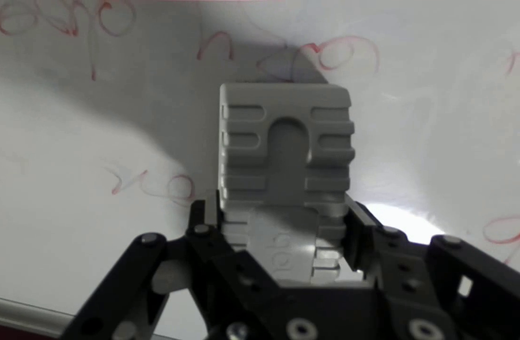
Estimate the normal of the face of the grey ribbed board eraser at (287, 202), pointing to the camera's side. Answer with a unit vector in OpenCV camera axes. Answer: [0.15, 0.15, -0.98]
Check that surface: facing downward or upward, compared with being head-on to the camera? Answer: Down
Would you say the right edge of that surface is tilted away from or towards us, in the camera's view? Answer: Away
